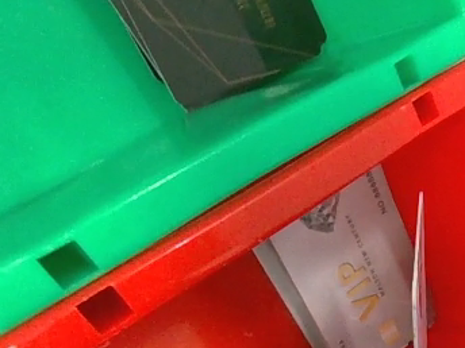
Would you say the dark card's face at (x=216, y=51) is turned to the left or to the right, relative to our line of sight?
to the right
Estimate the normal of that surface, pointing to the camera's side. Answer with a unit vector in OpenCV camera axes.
x=0.33, y=-0.05, z=-0.94
